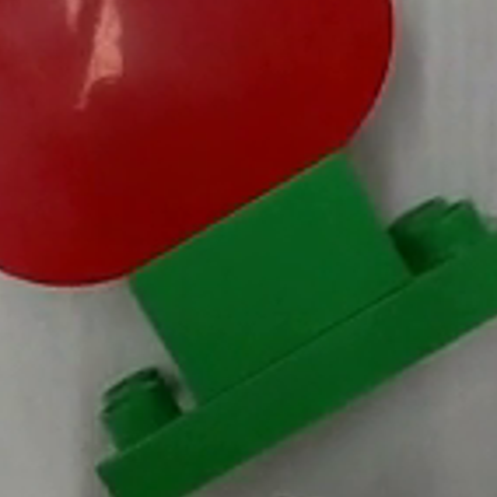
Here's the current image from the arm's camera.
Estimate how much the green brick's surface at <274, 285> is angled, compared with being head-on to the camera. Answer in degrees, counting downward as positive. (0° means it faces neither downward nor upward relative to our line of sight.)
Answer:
5
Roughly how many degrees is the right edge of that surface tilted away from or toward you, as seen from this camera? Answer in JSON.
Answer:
{"direction": "away", "degrees": 6}
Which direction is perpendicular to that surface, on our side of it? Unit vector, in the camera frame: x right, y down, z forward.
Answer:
(0.09, 0.06, -0.99)
